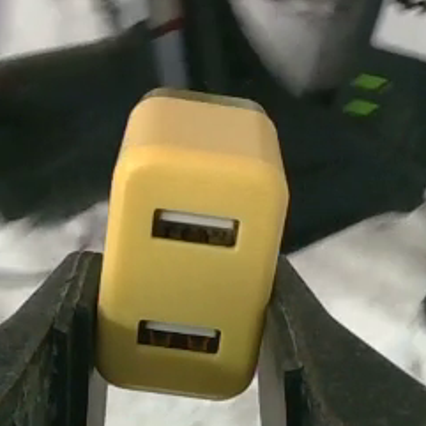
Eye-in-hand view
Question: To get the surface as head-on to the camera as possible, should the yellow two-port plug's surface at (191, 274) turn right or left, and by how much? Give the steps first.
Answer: Normal (right, down, forward): x=-0.05, y=0.39, z=-0.92
Result: Turn it right by 5°

